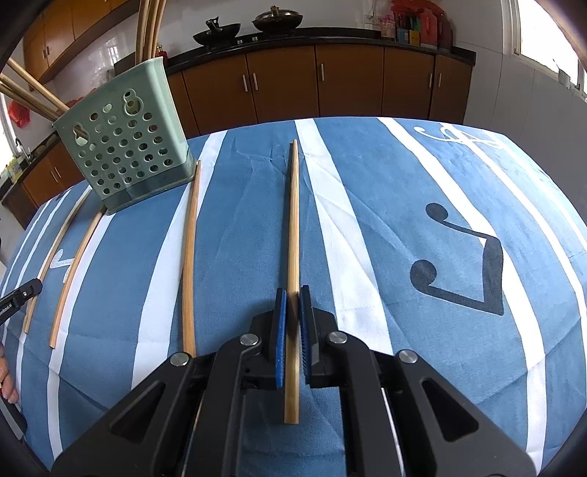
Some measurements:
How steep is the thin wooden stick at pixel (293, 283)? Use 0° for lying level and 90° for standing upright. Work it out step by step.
Ends: lower (291, 423); upper (295, 139)
Axis, upper to lower (right, down, forward): x=-0.01, y=0.77, z=-0.63
Up: x=-0.09, y=-0.64, z=-0.76
Result: 1 degree
